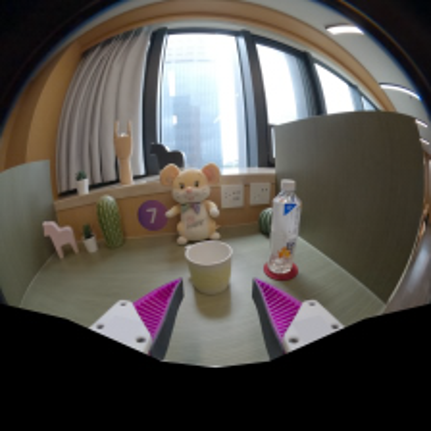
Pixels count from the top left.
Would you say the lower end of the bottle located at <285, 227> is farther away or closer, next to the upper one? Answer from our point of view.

farther away

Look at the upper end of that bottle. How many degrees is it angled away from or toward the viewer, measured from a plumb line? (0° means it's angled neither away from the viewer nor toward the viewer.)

5° away from the viewer

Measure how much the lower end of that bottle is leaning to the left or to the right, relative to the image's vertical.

6° to the left

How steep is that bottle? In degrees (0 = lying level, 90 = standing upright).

85°

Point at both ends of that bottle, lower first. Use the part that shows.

<278, 274> and <288, 179>

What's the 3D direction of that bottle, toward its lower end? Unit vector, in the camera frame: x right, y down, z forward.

(0.02, 0.97, 0.26)

